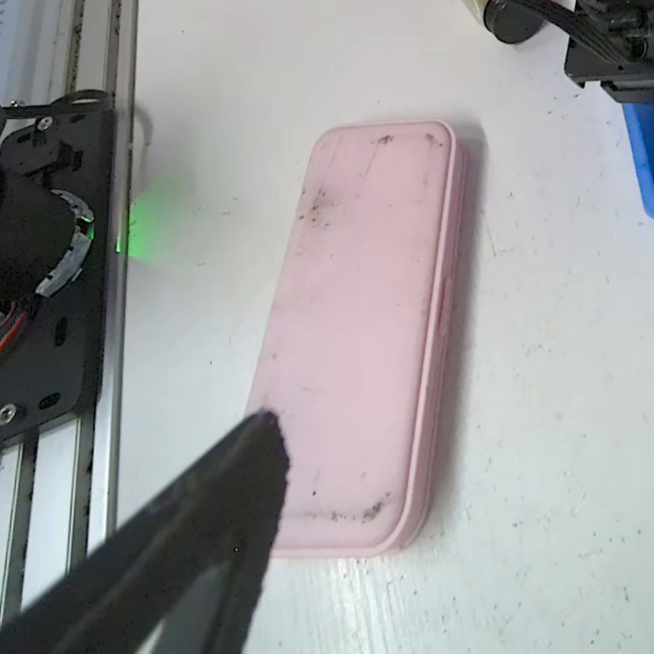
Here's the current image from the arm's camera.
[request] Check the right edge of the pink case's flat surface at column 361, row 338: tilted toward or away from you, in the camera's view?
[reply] Toward.
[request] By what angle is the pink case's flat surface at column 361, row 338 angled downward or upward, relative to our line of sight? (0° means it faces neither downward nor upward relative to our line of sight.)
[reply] Up by 14°.
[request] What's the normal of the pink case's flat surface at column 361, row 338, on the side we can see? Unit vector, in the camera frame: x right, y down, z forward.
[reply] x=-0.45, y=-0.25, z=-0.86
